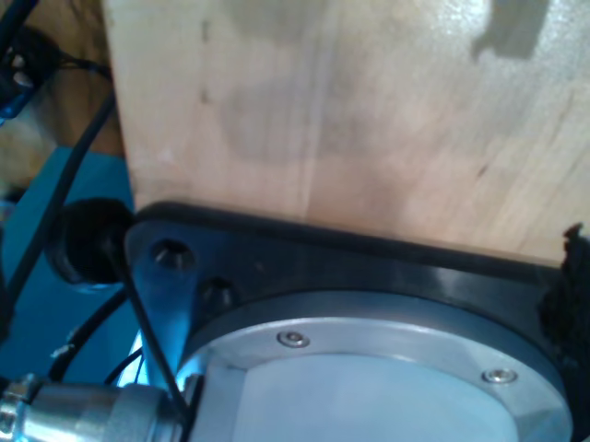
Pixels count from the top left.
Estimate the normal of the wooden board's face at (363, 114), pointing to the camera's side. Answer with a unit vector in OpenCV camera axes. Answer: x=-0.12, y=0.73, z=-0.68
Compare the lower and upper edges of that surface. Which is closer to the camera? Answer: upper
